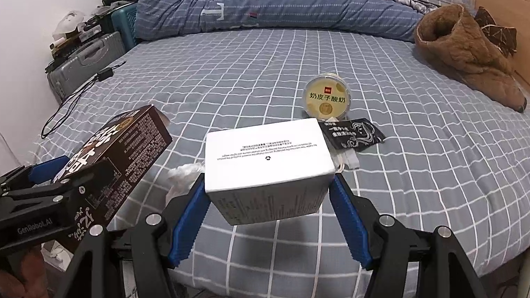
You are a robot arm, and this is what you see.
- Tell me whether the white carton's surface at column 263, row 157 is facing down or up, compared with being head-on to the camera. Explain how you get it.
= Normal (right, down, forward): [-0.06, -0.53, -0.84]
Result: Up
